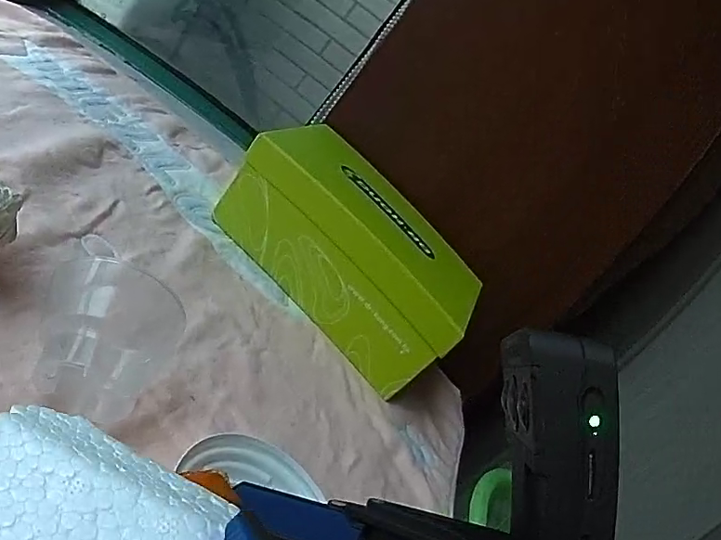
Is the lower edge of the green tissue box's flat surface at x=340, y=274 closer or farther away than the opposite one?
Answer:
Farther away.
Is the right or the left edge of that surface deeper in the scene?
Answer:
Left.
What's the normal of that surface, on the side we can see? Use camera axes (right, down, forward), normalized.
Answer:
(-0.30, 0.25, -0.92)
